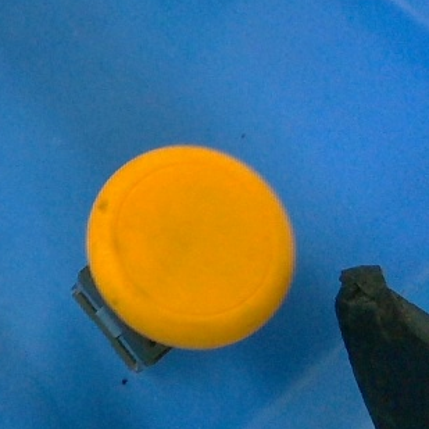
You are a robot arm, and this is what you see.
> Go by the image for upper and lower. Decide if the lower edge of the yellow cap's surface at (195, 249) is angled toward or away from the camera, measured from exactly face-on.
Toward
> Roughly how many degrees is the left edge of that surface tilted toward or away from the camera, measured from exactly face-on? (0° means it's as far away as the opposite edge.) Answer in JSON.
{"direction": "toward", "degrees": 12}
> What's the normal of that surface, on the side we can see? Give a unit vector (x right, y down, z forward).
x=0.23, y=-0.32, z=-0.92
